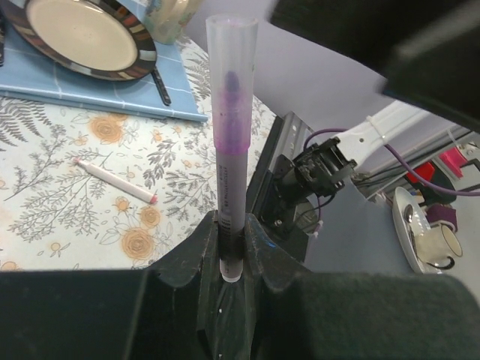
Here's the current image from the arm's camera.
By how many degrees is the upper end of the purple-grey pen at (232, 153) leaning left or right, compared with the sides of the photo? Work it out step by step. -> Ends: upper (234, 14); lower (230, 281)
Result: Right by 1°
